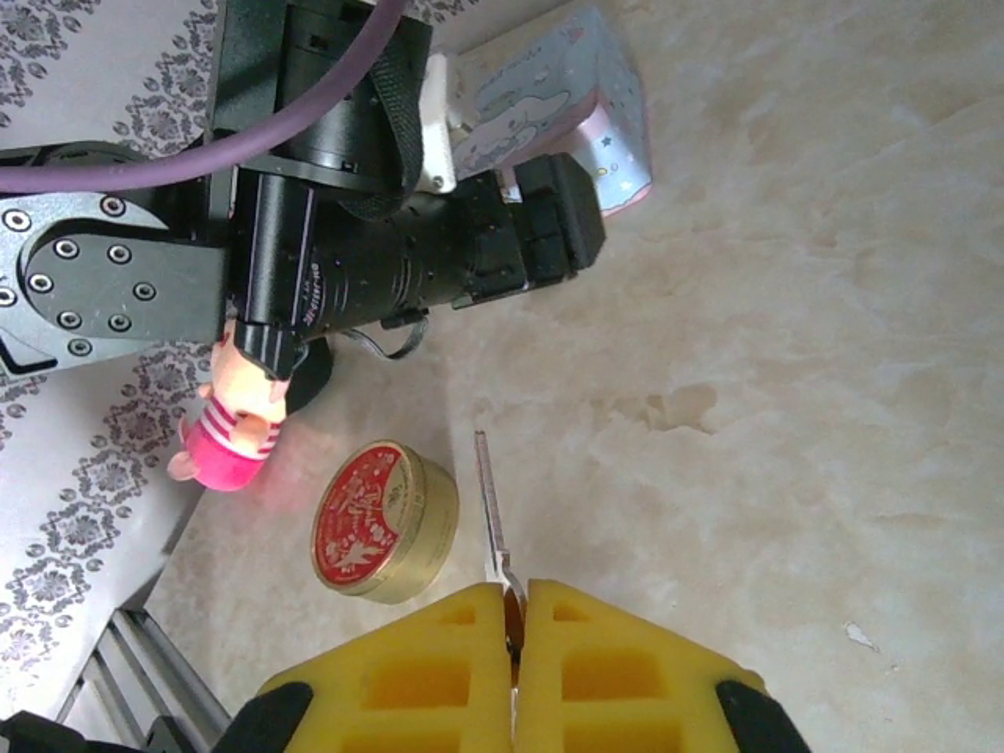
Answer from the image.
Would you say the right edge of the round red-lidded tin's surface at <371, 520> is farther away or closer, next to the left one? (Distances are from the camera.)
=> Closer
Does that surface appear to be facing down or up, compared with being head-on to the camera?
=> Up
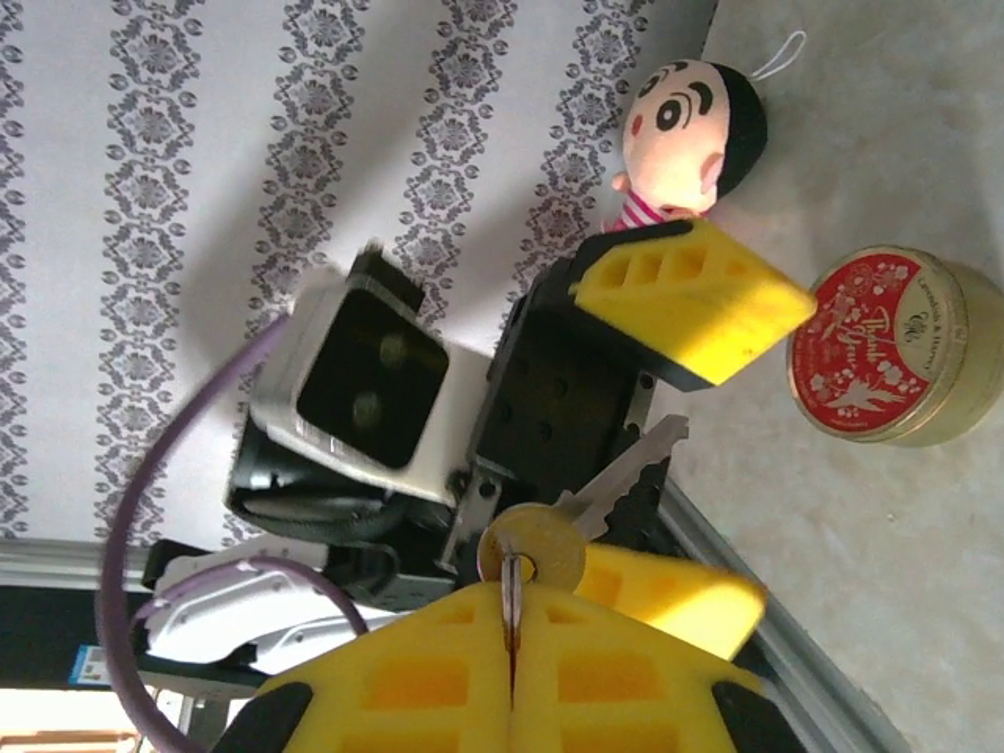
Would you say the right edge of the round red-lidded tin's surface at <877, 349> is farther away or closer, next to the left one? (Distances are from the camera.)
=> Closer
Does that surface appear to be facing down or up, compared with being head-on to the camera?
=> Up
